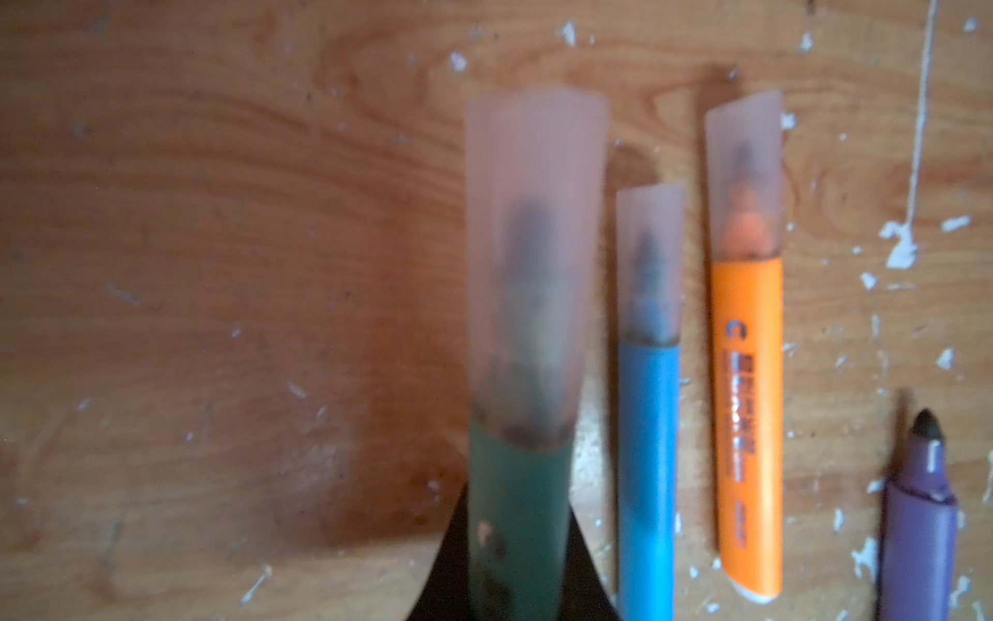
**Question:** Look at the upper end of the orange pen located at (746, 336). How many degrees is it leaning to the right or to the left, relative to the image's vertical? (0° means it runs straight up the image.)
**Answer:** 0°

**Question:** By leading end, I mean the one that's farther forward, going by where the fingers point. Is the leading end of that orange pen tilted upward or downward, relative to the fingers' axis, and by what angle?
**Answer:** Upward by 74°

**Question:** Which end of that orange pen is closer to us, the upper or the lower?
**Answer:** The upper end

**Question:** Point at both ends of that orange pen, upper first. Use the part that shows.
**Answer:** (744, 98) and (748, 599)

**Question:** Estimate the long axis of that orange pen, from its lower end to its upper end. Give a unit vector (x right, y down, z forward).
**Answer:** [-0.14, -0.97, -0.21]

